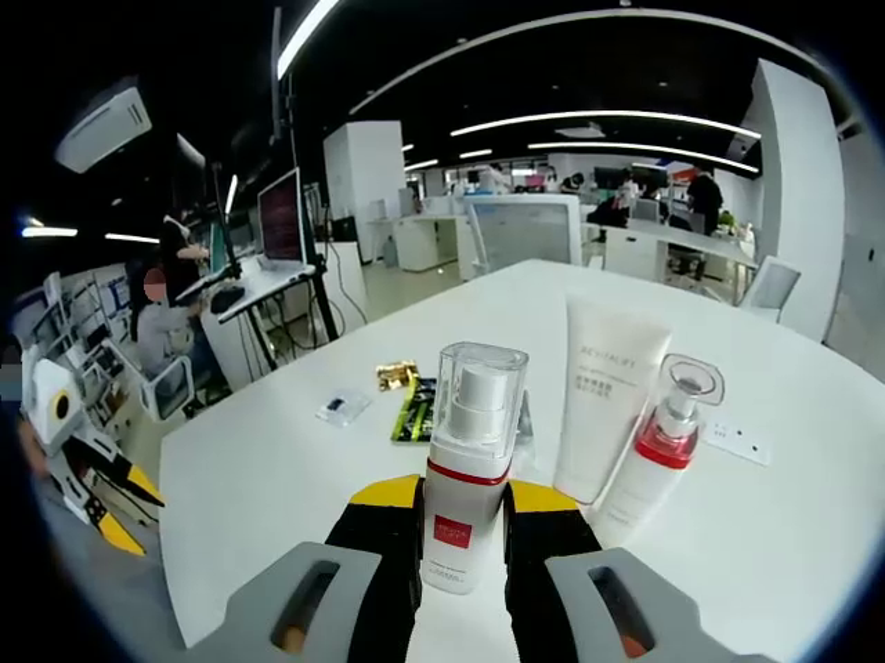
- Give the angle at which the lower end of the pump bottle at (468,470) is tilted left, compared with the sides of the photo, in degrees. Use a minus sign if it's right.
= 10
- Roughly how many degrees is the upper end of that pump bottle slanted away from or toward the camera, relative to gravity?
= Away from the camera by 18 degrees
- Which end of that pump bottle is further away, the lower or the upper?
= The lower end
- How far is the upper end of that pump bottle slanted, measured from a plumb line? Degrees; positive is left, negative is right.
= -16
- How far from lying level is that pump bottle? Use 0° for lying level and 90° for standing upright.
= 67 degrees
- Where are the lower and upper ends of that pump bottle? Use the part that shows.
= (444,592) and (489,344)
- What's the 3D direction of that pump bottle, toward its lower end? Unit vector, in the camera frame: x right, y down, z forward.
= (-0.12, 0.98, 0.14)
